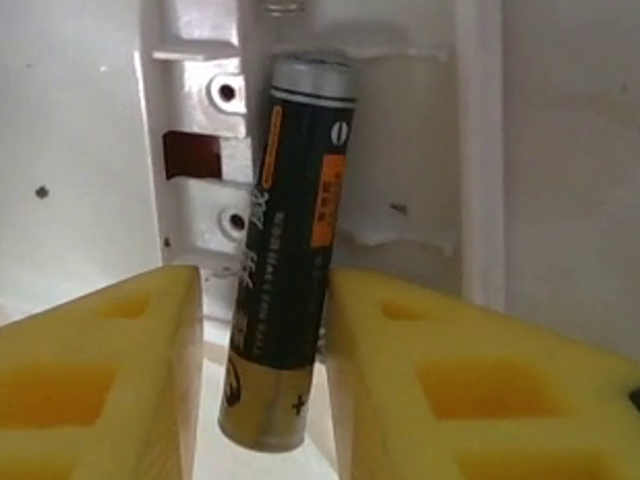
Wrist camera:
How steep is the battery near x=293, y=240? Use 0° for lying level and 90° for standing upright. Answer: 7°
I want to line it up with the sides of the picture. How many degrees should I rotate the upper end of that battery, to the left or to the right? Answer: Turn it 9° left
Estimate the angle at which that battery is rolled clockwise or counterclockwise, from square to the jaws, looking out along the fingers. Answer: 10° CW
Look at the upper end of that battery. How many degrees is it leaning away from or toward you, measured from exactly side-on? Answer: 23° toward
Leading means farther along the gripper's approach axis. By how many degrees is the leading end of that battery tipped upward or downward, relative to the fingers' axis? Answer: 70° up
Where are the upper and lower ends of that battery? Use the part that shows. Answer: x=324, y=52 and x=258, y=451
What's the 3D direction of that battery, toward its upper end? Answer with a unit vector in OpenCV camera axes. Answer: x=0.17, y=-0.91, z=-0.37
